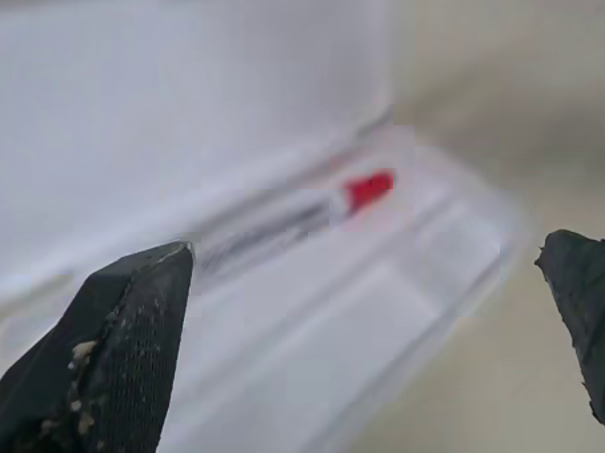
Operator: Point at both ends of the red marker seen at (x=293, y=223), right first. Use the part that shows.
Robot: (x=394, y=178) and (x=189, y=269)
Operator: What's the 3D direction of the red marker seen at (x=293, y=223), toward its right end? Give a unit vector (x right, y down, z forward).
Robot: (0.75, -0.35, 0.56)
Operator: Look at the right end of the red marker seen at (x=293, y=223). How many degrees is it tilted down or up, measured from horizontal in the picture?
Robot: Up by 24°.
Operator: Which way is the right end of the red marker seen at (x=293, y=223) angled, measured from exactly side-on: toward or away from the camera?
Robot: Away.
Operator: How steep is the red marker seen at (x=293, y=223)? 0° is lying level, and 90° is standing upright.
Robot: 1°.
